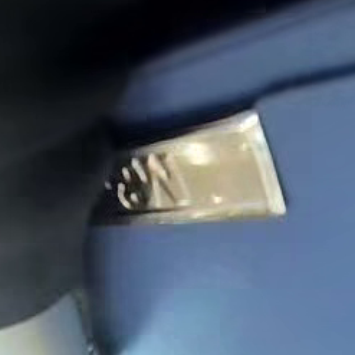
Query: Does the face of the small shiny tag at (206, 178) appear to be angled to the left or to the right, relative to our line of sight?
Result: left
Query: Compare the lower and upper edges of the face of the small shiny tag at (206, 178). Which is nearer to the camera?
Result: upper
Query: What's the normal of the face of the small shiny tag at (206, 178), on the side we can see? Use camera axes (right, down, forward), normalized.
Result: [-0.52, 0.43, -0.74]
